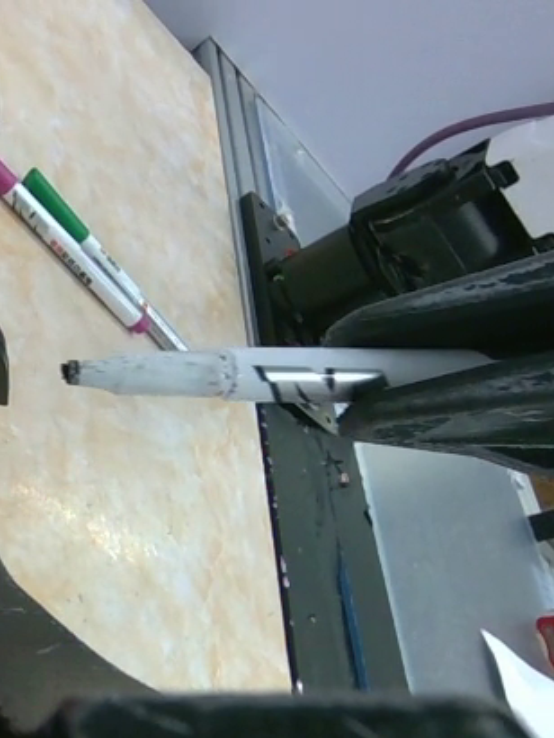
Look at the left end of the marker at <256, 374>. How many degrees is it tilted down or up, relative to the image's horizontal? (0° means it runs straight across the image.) 1 degree down.
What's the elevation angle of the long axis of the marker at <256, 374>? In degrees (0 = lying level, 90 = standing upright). 49 degrees.
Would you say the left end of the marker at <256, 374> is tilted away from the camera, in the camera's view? No.
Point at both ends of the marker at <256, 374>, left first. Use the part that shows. <62, 378> and <489, 369>
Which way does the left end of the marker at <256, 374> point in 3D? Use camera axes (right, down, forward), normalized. (-0.97, 0.01, -0.25)
